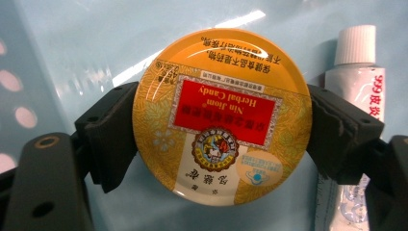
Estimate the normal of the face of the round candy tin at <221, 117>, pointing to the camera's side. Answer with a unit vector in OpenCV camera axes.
(-0.01, 0.12, -0.99)
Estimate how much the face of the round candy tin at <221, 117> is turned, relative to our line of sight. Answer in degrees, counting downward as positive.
8
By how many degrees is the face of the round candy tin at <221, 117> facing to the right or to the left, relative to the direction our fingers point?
1° to the left
